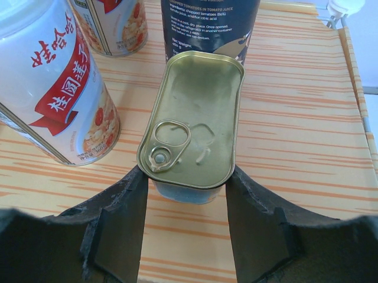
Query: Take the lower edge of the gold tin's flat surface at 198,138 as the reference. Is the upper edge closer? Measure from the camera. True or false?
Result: False
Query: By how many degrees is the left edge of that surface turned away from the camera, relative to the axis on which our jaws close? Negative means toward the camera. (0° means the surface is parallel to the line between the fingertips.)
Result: 1
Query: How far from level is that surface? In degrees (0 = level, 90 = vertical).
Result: 2°
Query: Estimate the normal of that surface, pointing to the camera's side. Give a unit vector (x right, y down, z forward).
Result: x=-0.01, y=-0.46, z=-0.89
